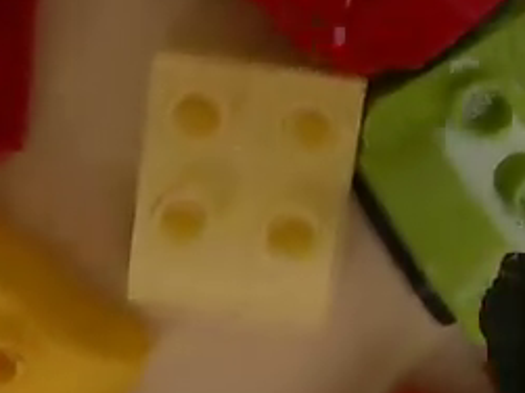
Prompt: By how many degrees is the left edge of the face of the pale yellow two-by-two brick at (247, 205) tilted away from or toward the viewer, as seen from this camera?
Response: 0°.

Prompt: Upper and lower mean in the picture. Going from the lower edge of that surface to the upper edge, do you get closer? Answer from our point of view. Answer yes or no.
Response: Yes.

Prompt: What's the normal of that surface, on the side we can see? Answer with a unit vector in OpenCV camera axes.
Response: x=0.01, y=0.32, z=-0.95

